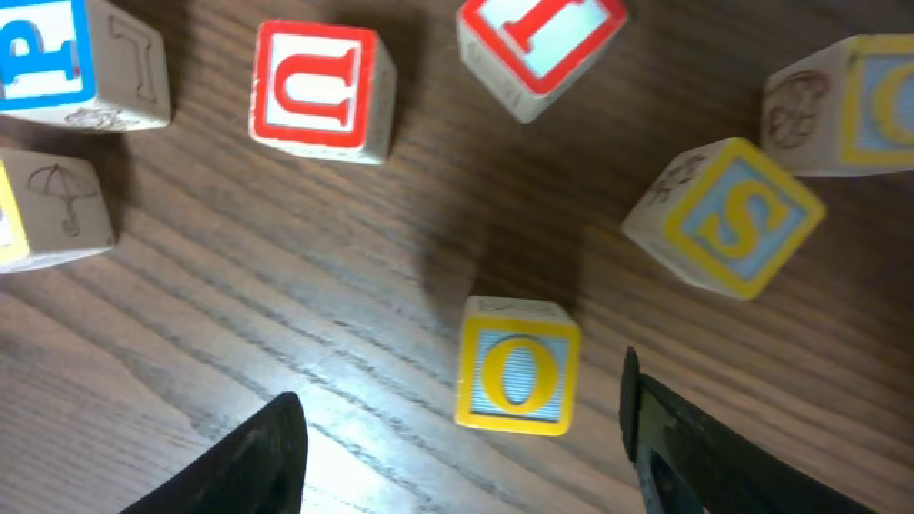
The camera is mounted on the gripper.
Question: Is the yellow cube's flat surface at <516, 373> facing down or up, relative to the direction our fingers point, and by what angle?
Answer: 21° up.

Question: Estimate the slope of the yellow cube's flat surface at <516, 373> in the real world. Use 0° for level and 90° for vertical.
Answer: 1°.

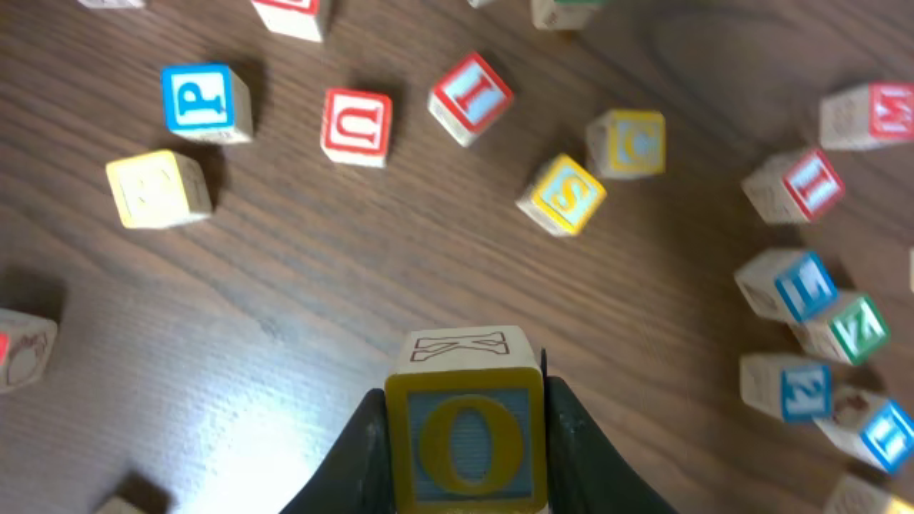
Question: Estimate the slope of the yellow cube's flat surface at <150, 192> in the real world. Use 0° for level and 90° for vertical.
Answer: 1°.

